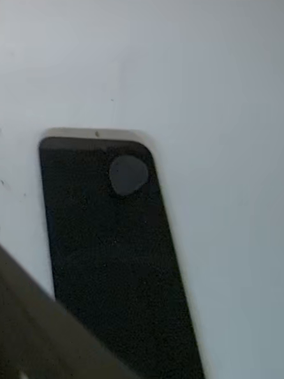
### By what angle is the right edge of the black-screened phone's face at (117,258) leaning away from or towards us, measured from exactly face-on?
away from us by 4 degrees

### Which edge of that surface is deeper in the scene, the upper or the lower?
the upper edge

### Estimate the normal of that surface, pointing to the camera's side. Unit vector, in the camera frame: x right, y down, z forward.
[0.11, -0.25, -0.96]

